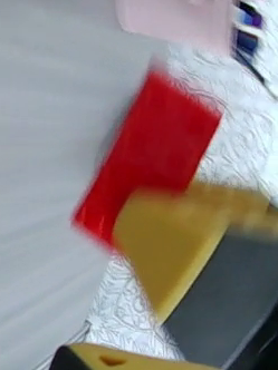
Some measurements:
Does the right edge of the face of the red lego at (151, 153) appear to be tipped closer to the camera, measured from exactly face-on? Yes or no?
no
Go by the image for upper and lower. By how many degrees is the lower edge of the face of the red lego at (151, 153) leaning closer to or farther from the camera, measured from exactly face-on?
5 deg farther
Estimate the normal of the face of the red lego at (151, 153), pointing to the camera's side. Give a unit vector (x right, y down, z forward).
[0.13, 0.16, -0.98]
